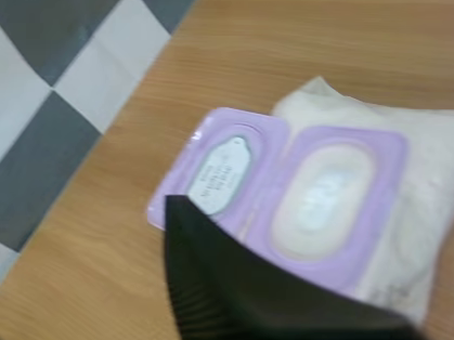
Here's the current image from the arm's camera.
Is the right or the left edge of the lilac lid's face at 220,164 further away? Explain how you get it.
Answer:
Normal (right, down, forward): (-0.28, -0.55, -0.79)
Result: left
